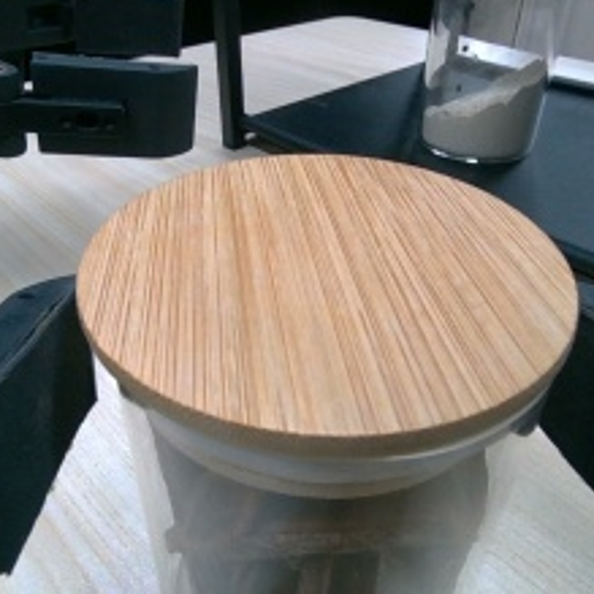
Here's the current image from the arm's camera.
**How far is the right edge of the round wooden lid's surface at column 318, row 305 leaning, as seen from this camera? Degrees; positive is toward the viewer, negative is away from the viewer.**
-2

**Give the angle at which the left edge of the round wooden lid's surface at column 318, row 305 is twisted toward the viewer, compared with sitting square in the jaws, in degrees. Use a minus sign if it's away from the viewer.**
-3

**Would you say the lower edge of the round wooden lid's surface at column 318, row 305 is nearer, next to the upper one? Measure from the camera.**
Yes

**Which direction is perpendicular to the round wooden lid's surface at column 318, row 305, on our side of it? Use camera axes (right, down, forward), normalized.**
x=0.00, y=-0.78, z=-0.62

